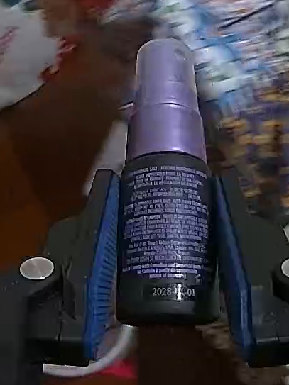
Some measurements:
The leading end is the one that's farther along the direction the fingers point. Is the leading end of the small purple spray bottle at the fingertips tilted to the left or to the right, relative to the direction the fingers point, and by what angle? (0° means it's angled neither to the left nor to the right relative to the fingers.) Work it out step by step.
Ends: upper (164, 39); lower (163, 324)
Axis, lower to upper (right, down, forward): x=0.03, y=-0.88, z=0.48
Fingers: x=0.03, y=-0.50, z=0.87
Result: right by 1 degree
